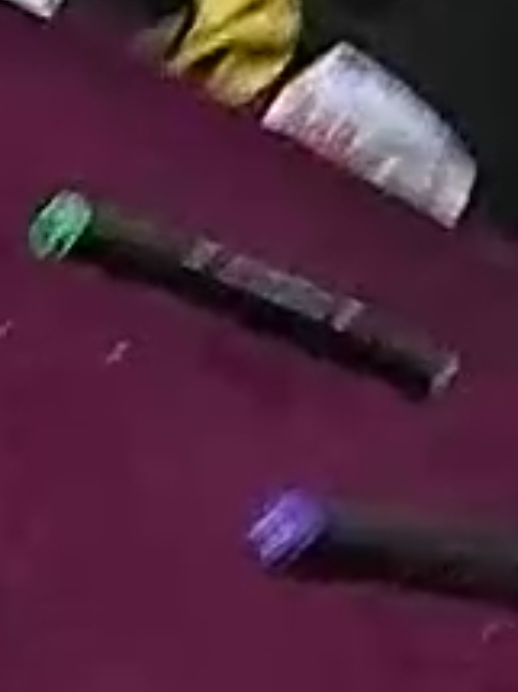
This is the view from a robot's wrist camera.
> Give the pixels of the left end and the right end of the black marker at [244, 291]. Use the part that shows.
[35, 212] and [451, 376]
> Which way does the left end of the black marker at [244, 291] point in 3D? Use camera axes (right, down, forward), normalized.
(-0.74, -0.26, -0.62)
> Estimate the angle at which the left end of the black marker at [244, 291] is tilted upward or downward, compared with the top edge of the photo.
up by 22 degrees
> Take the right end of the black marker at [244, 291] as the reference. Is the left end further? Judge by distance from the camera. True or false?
false
